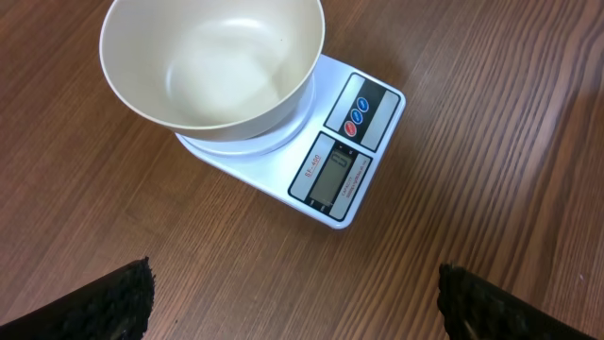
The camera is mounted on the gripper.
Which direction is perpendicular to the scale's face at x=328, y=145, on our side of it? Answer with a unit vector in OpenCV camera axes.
x=0.07, y=-0.26, z=-0.96
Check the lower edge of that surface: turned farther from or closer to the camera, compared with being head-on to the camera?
Closer.
